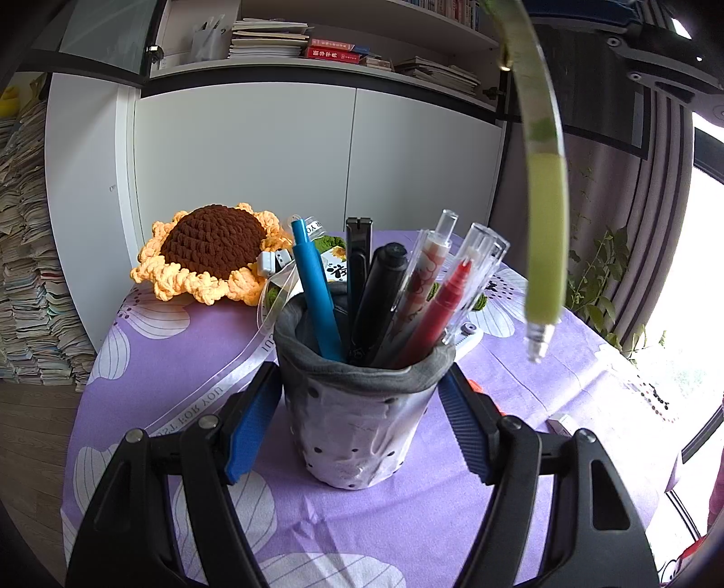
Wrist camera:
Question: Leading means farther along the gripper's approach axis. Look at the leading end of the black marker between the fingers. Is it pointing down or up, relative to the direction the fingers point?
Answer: down

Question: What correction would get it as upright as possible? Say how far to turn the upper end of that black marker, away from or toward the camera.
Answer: 0°

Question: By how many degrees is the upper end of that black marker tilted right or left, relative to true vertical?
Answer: right by 8°

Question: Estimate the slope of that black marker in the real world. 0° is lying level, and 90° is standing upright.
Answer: 82°

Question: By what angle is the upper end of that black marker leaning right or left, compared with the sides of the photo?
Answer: right by 18°

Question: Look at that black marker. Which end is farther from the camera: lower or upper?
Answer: lower

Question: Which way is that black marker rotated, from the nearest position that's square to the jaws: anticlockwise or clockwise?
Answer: clockwise

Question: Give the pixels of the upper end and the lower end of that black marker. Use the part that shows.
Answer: (396, 242) and (356, 365)

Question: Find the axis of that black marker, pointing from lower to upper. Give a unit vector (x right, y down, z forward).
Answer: x=0.24, y=-0.83, z=-0.51

